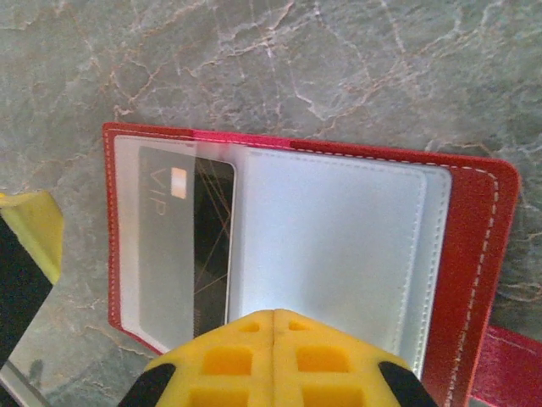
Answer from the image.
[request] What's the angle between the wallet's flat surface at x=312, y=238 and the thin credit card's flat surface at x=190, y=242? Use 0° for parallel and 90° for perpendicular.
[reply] 2 degrees
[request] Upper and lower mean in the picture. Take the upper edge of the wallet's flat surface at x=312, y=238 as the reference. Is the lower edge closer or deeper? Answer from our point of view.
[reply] deeper
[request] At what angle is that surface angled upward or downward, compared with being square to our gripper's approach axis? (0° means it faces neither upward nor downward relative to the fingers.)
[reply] up by 16 degrees
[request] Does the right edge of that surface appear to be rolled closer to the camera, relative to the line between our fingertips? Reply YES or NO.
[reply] YES
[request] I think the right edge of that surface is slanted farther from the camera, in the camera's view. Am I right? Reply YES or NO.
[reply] NO
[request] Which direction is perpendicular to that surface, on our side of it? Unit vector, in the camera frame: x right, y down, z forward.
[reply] (-0.55, 0.15, -0.82)
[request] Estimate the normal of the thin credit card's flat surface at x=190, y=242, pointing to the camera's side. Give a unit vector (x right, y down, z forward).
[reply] (-0.58, 0.16, -0.80)
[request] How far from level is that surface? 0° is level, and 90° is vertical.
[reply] 2 degrees
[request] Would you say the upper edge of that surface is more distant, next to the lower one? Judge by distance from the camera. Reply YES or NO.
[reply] NO
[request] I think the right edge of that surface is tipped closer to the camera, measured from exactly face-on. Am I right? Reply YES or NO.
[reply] YES
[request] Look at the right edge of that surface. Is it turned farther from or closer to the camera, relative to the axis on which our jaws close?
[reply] closer
